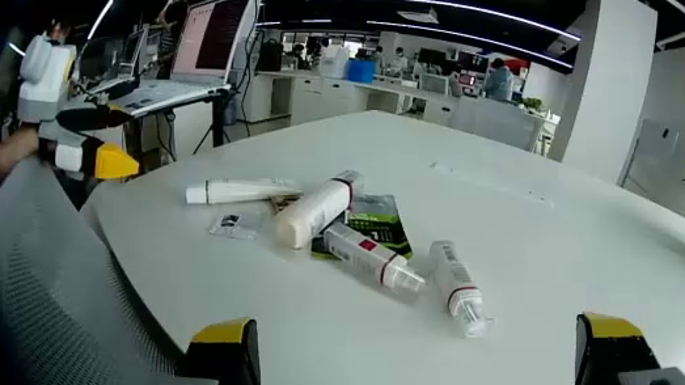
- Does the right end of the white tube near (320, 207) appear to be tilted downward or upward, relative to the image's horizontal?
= Up.
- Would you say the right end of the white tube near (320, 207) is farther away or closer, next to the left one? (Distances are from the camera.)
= Farther away.
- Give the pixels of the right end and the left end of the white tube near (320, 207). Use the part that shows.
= (360, 175) and (281, 240)
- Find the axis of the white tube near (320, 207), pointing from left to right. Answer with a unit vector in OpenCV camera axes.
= (0.50, -0.40, 0.77)
